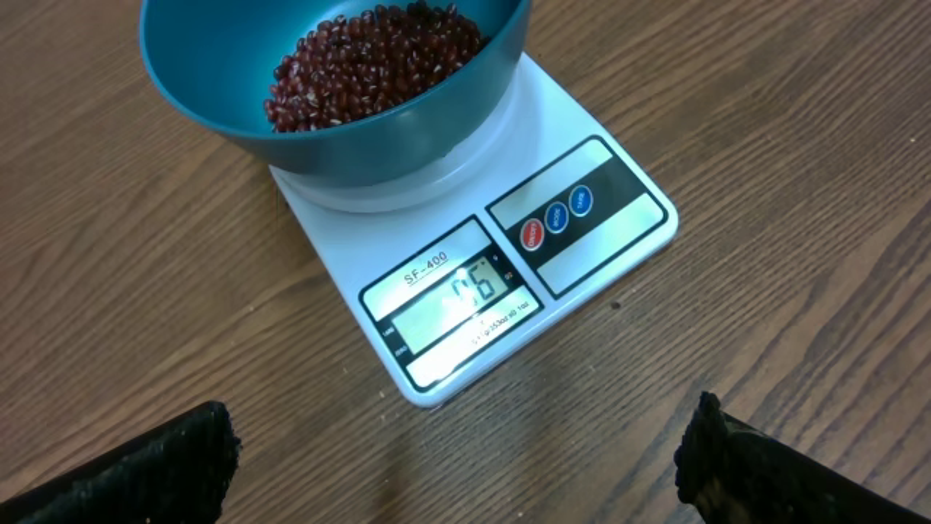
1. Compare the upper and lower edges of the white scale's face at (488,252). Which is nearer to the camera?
the lower edge
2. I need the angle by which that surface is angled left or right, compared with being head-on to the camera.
left by 3 degrees
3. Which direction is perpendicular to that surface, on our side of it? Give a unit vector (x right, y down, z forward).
(-0.10, -0.30, -0.95)
